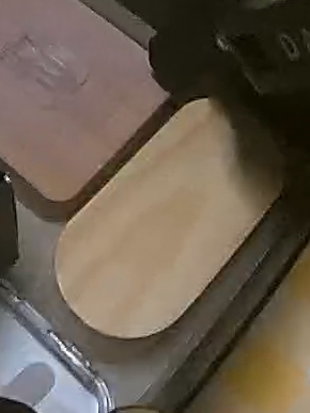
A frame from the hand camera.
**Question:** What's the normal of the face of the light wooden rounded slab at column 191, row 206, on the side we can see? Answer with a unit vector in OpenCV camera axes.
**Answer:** [0.28, -0.41, -0.87]

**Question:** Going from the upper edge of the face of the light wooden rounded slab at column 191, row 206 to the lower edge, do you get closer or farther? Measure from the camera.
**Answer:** closer

